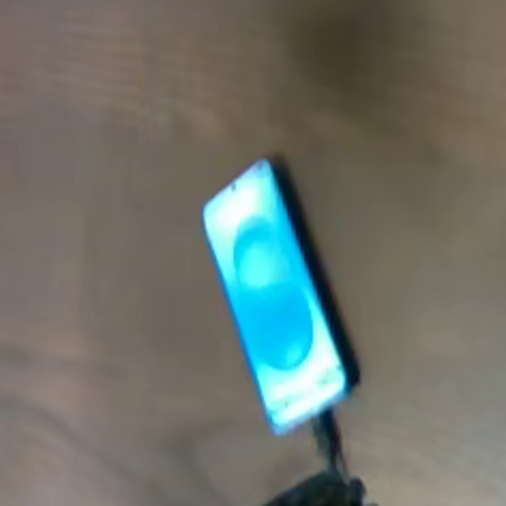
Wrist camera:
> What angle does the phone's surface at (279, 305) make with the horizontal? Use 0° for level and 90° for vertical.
1 degree
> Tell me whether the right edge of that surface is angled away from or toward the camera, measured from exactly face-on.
toward
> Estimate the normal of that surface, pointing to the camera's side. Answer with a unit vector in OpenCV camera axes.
x=-0.81, y=0.01, z=-0.59
